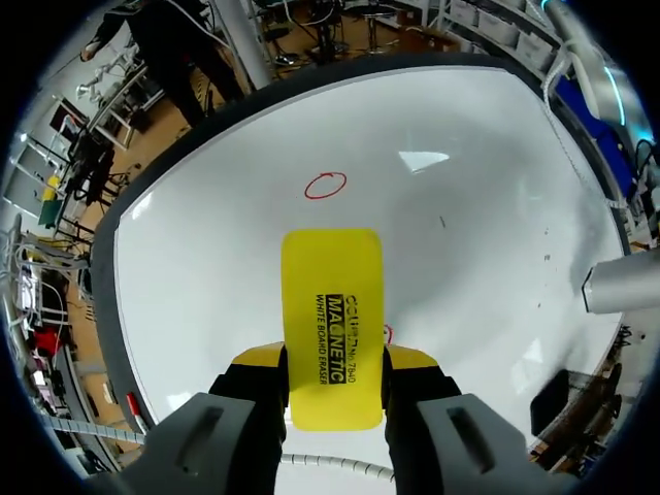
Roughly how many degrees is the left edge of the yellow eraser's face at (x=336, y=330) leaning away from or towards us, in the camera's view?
0°

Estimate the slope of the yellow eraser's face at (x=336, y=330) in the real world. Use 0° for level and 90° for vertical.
8°

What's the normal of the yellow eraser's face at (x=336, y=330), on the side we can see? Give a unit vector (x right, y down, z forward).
x=-0.04, y=-0.16, z=-0.99

